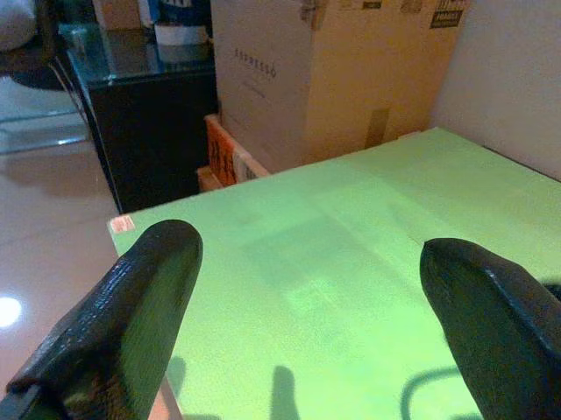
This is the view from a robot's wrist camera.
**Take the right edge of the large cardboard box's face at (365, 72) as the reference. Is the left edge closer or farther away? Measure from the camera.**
closer

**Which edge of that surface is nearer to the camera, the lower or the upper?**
upper

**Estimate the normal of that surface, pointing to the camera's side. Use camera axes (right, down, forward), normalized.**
(0.52, 0.55, -0.65)

